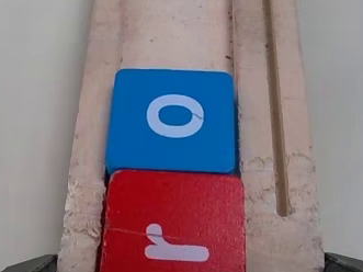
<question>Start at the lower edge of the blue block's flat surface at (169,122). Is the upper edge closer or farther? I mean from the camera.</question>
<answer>farther</answer>
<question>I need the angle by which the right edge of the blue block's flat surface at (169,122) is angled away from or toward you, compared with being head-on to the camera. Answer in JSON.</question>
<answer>{"direction": "away", "degrees": 1}</answer>
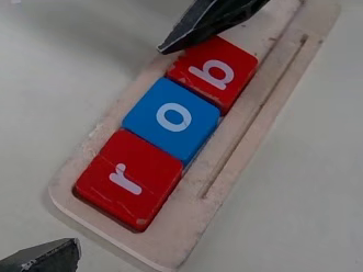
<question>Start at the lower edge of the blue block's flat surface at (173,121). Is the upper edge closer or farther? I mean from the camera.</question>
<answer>farther</answer>
